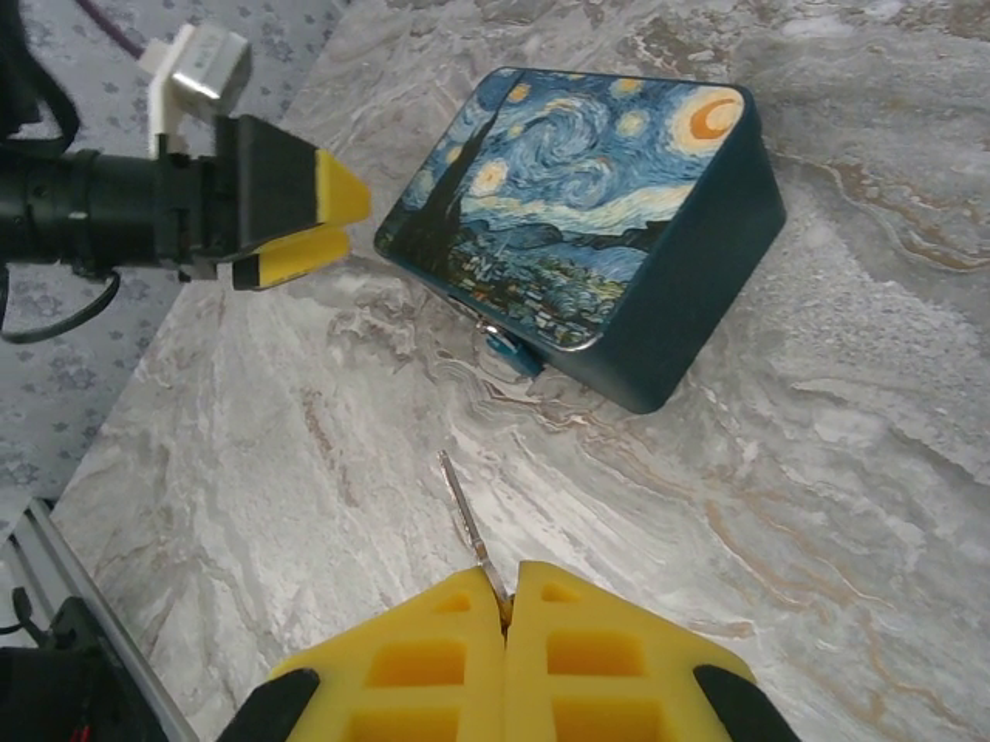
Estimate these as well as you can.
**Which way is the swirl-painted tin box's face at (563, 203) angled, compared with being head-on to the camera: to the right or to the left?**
left

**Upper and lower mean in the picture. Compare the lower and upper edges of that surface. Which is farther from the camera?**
upper

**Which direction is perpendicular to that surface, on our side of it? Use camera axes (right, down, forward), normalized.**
x=-0.56, y=-0.40, z=-0.73

